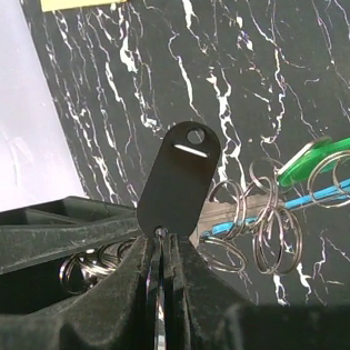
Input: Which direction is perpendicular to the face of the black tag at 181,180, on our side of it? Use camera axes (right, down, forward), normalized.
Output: (-0.02, -0.13, -0.99)
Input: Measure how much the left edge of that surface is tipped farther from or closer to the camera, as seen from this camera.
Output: Farther by 1 degree
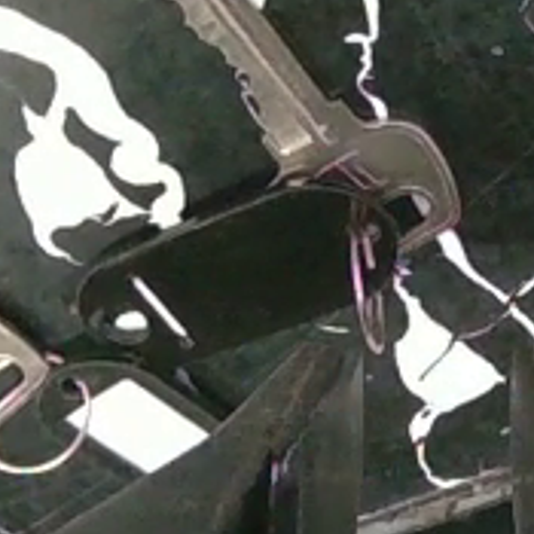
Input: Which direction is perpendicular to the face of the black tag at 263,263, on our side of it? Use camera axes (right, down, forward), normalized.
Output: (-0.04, 0.61, -0.79)
